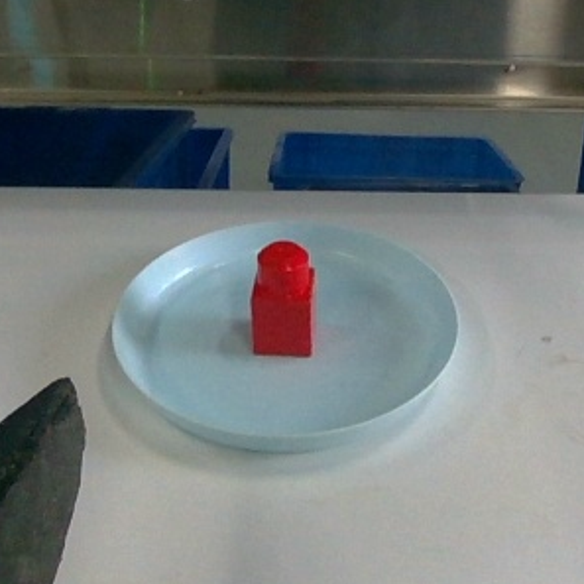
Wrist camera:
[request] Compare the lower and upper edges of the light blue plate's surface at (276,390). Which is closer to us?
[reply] the lower edge
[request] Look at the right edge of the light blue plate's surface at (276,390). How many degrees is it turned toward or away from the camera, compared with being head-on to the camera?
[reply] 1 degree toward the camera
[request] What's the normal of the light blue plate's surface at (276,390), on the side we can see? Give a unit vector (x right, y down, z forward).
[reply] (0.00, -0.80, -0.60)
